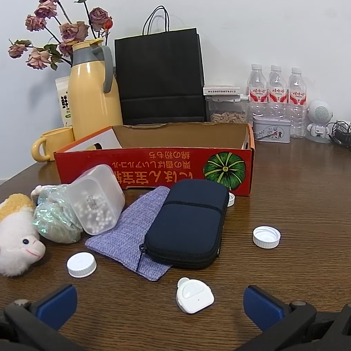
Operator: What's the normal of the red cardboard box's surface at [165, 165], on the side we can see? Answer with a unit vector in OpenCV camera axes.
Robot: x=-0.24, y=0.40, z=-0.89
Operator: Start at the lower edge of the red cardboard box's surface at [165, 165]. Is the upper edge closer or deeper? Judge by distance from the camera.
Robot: closer
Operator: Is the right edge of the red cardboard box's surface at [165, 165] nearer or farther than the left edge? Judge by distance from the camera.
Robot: nearer
